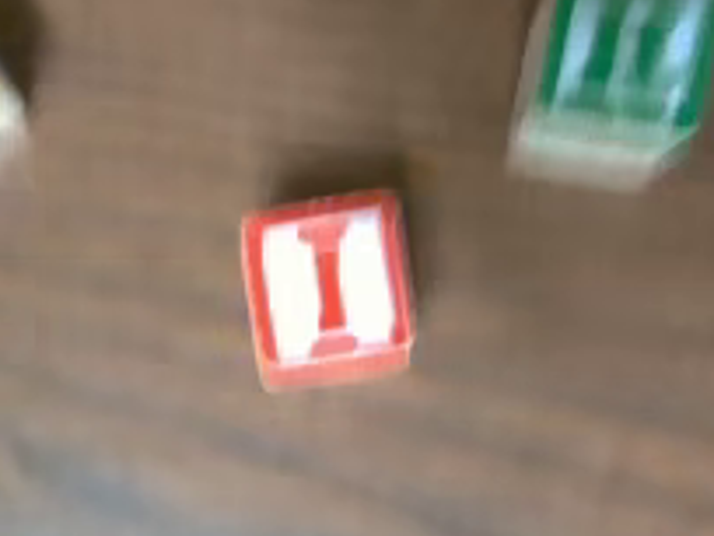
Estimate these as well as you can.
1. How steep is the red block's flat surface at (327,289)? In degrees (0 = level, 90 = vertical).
1°.
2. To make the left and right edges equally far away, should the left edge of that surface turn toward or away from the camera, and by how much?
0°.
